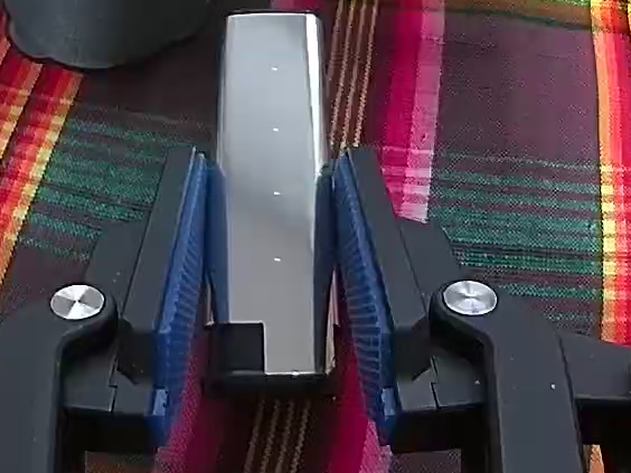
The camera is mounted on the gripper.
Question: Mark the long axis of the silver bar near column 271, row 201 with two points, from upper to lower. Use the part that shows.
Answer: column 274, row 14 and column 267, row 386

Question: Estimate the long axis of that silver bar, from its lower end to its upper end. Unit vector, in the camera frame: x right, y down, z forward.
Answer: [-0.01, -0.97, 0.25]

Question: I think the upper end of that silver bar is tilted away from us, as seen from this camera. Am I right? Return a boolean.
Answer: True

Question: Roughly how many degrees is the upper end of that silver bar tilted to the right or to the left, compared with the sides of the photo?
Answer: 1 degree right.

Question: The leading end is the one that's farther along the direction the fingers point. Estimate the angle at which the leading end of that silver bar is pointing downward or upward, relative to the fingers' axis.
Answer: 41 degrees up.

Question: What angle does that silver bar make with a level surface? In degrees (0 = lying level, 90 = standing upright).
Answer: 4 degrees.

